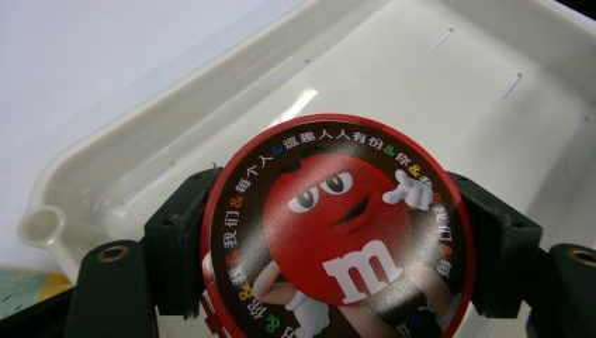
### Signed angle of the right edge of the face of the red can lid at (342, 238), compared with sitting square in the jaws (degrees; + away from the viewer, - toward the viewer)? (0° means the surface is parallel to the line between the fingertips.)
4

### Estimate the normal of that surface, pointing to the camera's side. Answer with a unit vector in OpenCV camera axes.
x=0.06, y=-0.30, z=-0.95

